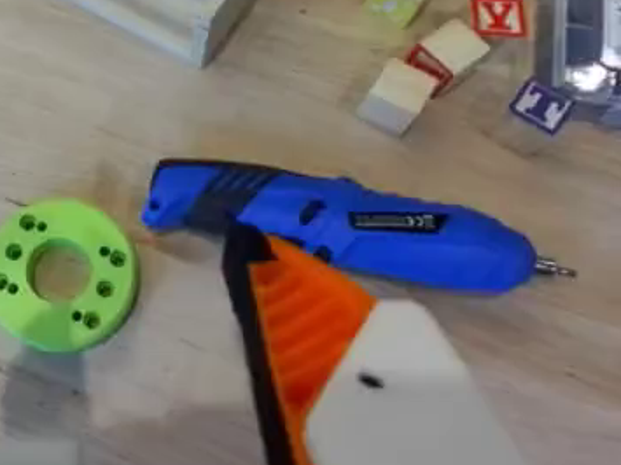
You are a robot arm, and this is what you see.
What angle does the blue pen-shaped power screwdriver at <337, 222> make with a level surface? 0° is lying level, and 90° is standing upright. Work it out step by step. Ends: right <572, 281>; left <151, 175>
Axis, left to right (right, down, forward): [0.96, 0.26, 0.11]
Up: [0.25, -0.30, -0.92]
Result: 3°
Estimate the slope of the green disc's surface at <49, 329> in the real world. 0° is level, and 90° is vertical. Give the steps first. Normal (right, down, forward): [0.25, -0.28, -0.93]
Up: [0.25, -0.30, -0.92]
Result: 1°
